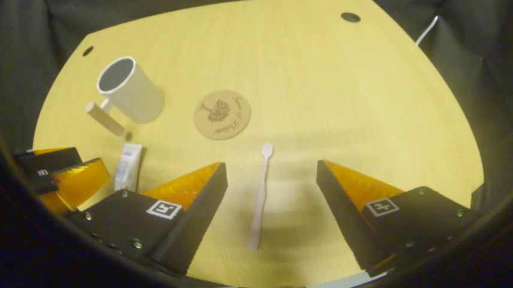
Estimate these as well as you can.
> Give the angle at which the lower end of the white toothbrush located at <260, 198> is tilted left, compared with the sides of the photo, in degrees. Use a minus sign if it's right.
9
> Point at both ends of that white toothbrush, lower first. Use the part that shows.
<252, 250> and <269, 143>
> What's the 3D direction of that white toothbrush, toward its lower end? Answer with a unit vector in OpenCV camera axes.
(-0.15, 0.93, -0.33)
